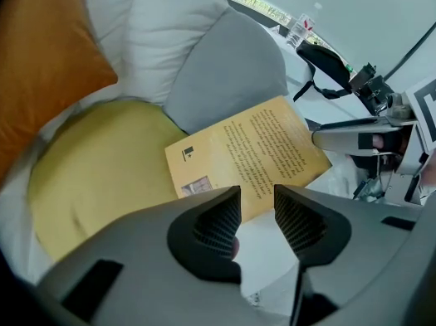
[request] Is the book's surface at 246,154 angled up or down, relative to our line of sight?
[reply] up
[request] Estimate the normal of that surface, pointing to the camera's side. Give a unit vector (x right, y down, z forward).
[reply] (-0.30, -0.16, -0.94)
